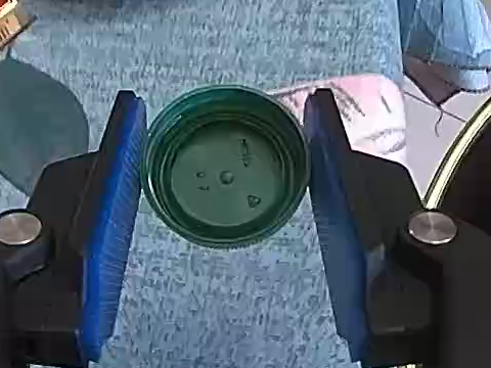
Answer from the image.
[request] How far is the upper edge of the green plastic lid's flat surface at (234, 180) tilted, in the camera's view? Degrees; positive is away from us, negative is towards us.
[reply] 3
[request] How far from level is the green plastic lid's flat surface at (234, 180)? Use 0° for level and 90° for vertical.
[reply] 22°.
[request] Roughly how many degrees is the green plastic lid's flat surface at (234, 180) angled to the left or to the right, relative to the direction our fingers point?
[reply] Left by 7°.
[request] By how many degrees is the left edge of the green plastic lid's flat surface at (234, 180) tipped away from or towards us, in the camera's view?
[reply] Away by 4°.
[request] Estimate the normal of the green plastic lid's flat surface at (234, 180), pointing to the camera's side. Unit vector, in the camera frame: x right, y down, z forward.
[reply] (-0.05, -0.04, -1.00)
